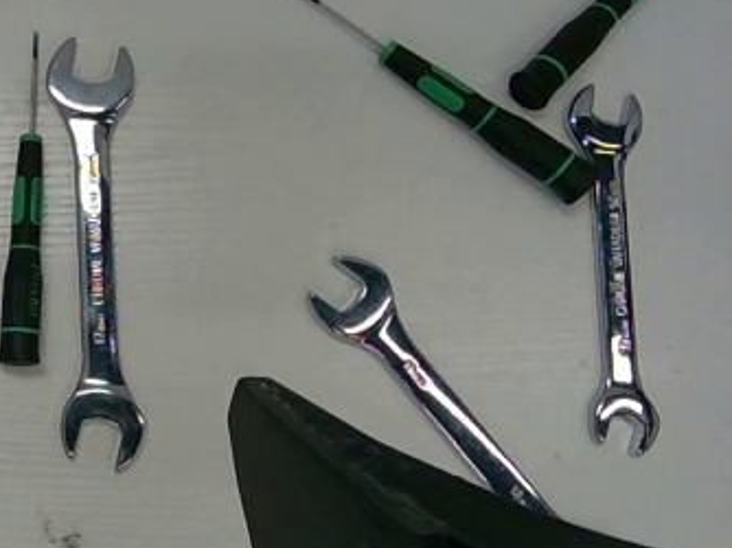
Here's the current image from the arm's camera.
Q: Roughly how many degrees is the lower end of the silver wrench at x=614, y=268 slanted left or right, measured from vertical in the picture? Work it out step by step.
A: Ends: lower x=623, y=454; upper x=605, y=83
Result: 3 degrees right
